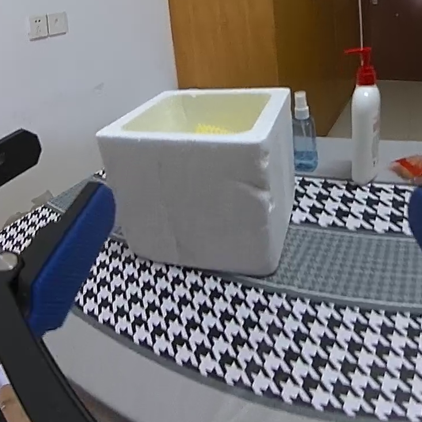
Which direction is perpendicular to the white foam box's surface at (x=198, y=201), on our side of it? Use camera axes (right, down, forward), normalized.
x=-0.31, y=0.56, z=-0.77
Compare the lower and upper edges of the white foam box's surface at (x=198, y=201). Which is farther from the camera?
Lower
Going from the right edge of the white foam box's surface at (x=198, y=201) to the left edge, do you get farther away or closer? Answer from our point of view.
Farther away
